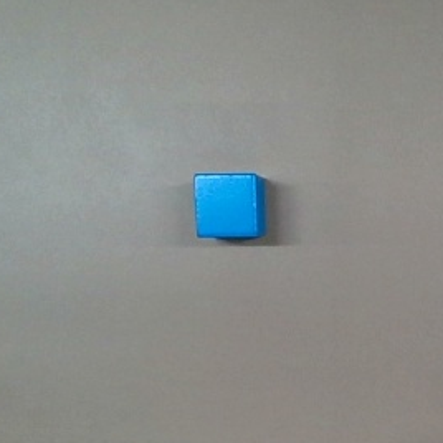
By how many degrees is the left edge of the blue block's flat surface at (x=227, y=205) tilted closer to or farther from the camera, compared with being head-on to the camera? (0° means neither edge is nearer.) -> Farther by 9°.
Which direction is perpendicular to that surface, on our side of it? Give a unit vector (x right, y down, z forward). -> (-0.17, 0.02, -0.98)
